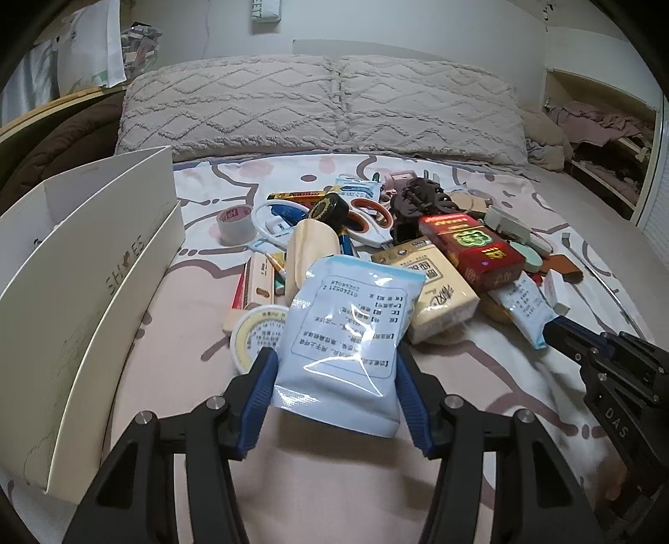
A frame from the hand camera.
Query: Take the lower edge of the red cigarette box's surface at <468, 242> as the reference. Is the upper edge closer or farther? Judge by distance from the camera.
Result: Farther
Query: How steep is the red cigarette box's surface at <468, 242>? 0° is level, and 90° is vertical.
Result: 8 deg
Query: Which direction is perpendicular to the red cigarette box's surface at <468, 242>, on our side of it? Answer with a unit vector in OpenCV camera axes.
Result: x=-0.13, y=-0.77, z=-0.62
